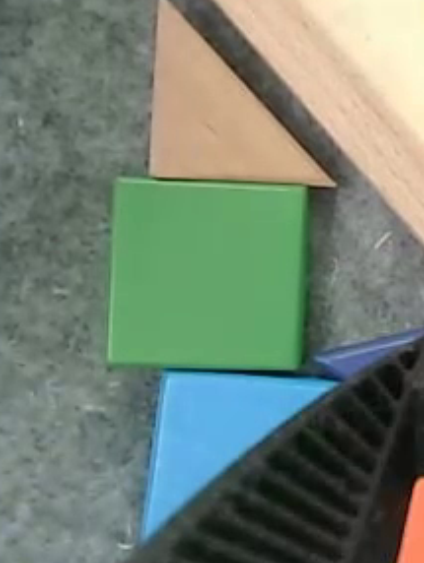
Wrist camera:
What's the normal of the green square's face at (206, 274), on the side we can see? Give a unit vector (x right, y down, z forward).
x=-0.18, y=0.01, z=-0.98
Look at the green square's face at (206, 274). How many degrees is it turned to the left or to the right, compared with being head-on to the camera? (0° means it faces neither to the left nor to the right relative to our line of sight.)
11 degrees left
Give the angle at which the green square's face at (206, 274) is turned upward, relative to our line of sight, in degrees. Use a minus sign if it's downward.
0
